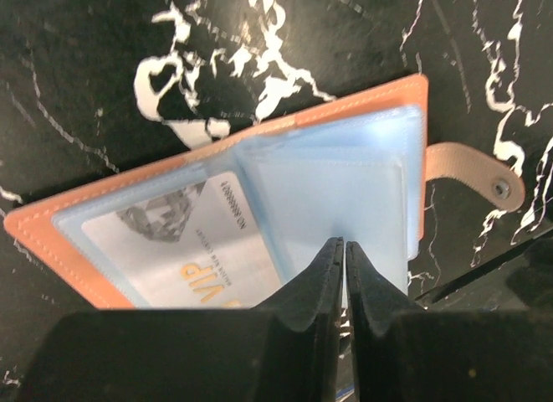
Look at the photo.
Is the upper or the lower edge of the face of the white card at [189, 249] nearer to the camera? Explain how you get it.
Normal (right, down, forward): (0.25, 0.59, -0.77)
Result: Upper.
